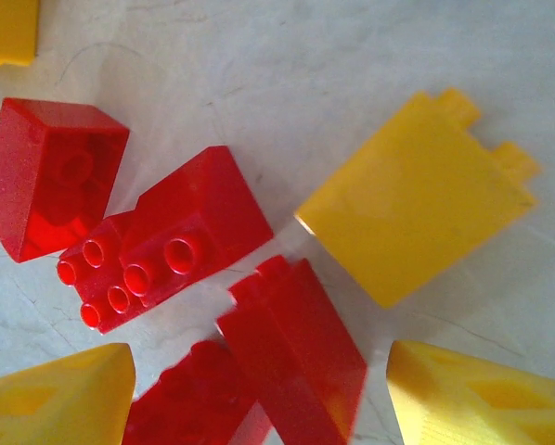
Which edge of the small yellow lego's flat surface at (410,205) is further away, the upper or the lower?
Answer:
Lower
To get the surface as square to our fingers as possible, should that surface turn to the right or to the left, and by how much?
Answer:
Turn it 23° right
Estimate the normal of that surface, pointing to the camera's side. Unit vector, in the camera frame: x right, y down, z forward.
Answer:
x=-0.34, y=0.21, z=-0.92
